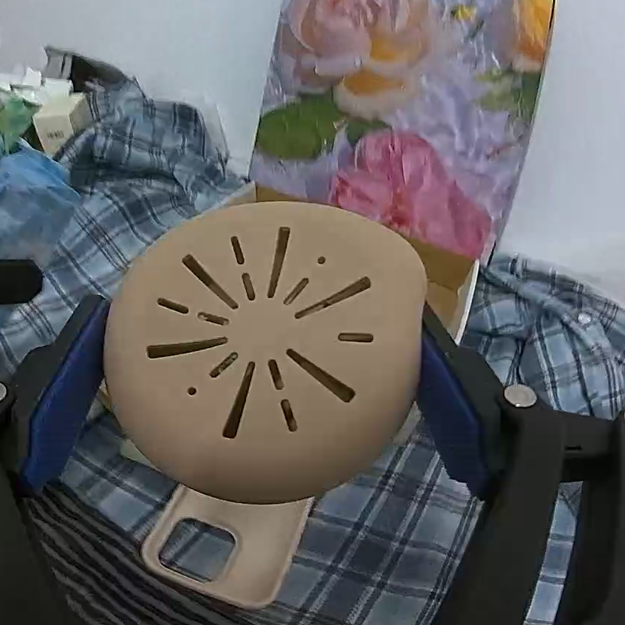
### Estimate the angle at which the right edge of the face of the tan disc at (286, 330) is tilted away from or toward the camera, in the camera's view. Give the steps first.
Normal (right, down, forward): x=-0.07, y=-0.43, z=-0.90
Result: Toward by 7 degrees.

